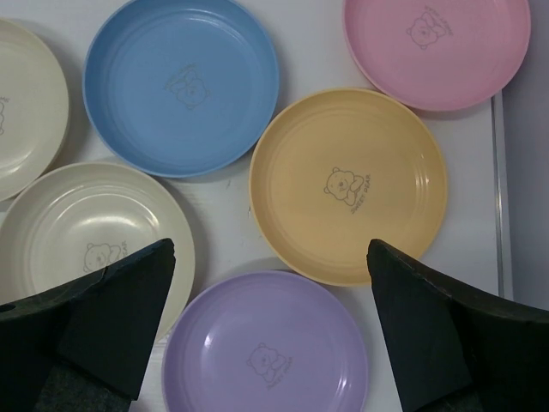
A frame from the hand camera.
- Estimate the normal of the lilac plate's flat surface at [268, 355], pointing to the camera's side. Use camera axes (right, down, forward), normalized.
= [-0.01, -0.04, -1.00]
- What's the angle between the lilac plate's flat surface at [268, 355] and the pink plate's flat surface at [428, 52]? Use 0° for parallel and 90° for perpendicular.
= 3 deg
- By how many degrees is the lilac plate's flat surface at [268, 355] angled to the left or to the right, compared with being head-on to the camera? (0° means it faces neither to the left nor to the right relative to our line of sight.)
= 1 deg left
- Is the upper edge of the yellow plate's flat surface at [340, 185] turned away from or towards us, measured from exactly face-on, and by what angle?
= 6 deg away
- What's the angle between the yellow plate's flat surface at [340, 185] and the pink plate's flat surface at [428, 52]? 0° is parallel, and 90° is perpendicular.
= 3 deg
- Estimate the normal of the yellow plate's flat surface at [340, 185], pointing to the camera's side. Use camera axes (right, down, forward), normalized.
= [0.00, -0.05, -1.00]
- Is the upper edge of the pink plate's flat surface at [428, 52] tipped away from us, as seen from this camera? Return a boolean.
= true
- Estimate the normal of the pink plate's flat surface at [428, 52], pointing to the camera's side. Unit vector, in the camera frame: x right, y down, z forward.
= [-0.02, -0.09, -1.00]
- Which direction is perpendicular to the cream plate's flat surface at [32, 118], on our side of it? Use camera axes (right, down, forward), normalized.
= [-0.05, -0.05, -1.00]
